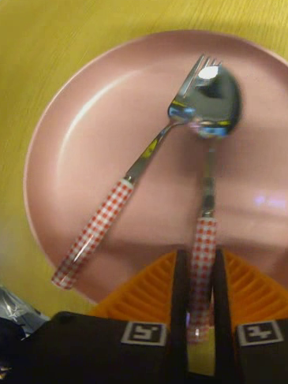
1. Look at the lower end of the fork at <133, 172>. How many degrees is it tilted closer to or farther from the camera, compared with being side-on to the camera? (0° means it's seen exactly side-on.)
0°
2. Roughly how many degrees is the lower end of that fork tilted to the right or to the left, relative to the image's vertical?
to the left by 33°
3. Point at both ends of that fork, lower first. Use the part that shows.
<64, 289> and <215, 58>
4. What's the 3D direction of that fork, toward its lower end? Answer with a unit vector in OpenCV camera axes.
[-0.49, 0.87, 0.06]
